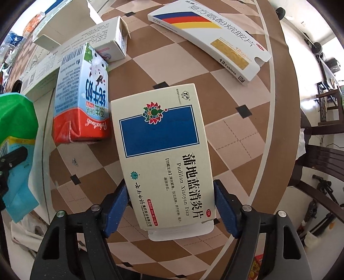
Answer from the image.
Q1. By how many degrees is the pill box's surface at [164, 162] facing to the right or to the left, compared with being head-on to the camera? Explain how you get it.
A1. Normal (right, down, forward): x=0.00, y=0.03, z=-1.00
Result: 3° left.

